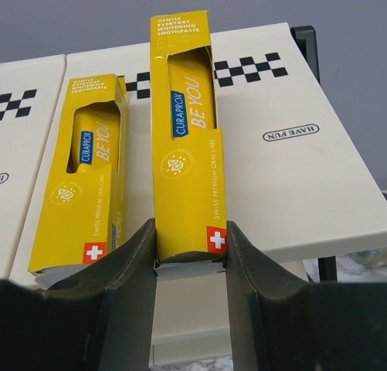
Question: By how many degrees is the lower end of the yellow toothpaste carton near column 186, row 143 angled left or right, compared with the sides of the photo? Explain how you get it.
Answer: Ends: lower column 194, row 260; upper column 177, row 11
Result: Right by 4 deg.

